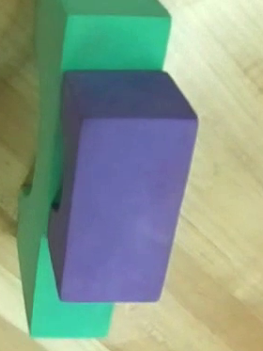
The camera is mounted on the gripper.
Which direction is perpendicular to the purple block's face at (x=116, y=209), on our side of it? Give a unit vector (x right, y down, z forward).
x=0.21, y=0.52, z=-0.83
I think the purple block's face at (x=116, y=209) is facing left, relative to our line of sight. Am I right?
no
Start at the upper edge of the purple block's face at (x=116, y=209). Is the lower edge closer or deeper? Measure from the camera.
deeper
